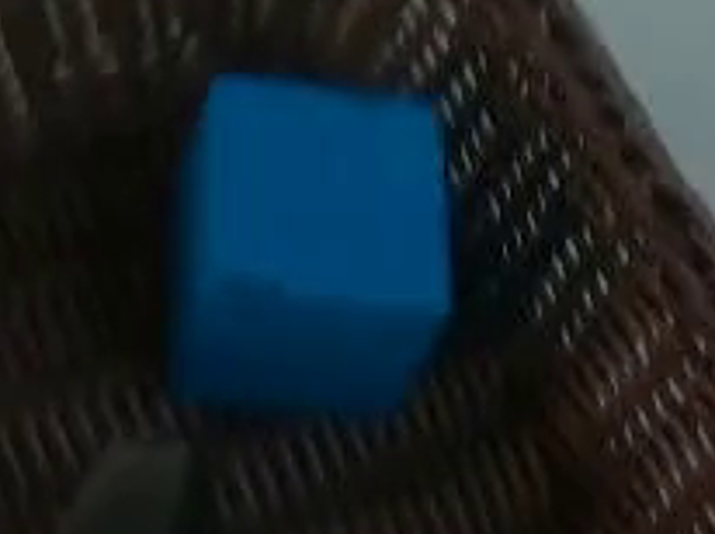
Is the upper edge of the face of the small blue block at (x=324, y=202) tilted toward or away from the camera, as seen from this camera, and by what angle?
29° away.
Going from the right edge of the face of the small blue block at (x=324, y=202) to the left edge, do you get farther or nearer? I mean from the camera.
Nearer.
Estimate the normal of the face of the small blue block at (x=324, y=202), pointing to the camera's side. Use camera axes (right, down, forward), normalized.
[0.21, -0.46, -0.86]
